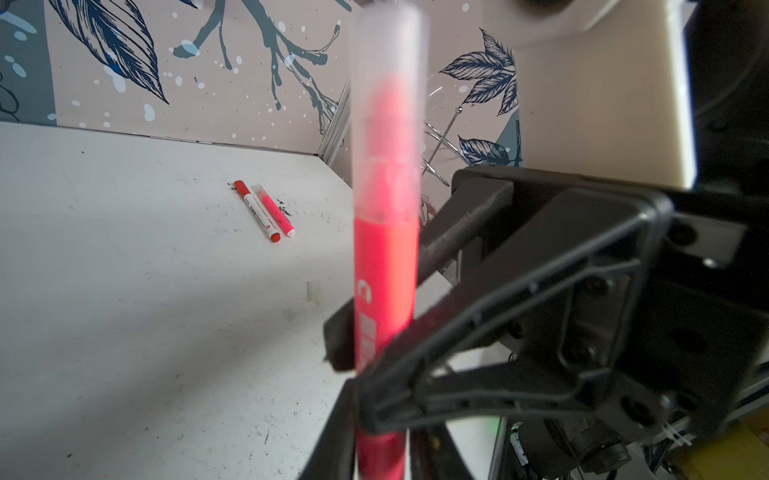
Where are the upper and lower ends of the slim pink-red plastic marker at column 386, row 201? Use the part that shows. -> column 395, row 2 and column 378, row 373
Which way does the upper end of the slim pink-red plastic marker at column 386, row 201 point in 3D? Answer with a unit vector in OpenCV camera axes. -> (0.05, -0.97, -0.25)
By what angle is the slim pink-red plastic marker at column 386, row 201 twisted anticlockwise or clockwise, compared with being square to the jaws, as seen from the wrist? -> clockwise by 3 deg
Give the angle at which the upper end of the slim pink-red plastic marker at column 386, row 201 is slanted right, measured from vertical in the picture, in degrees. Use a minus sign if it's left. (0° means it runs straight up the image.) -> 3
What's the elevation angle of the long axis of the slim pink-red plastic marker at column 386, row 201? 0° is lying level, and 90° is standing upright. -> 59 deg
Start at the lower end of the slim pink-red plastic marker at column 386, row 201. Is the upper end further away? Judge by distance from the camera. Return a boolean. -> false
